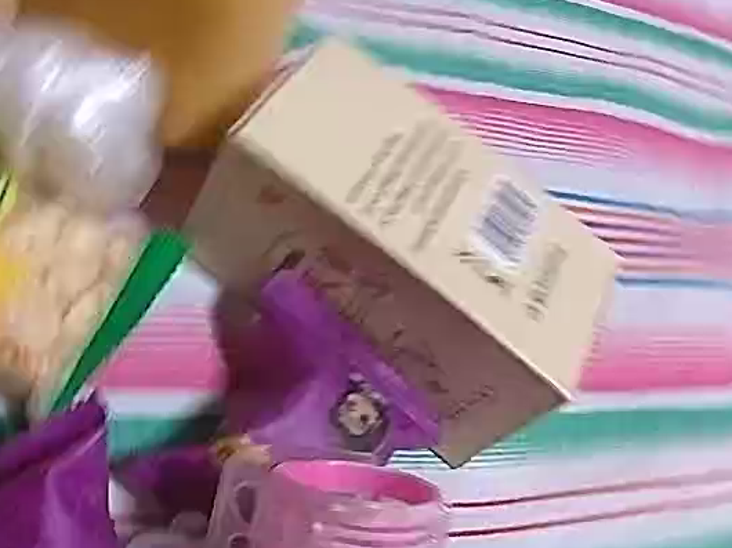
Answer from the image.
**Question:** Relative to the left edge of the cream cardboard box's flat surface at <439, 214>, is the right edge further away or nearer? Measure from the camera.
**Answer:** Further away.

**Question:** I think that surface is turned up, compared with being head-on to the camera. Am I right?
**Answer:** Yep.

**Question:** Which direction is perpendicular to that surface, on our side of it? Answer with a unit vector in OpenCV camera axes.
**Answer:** [0.42, -0.43, -0.80]

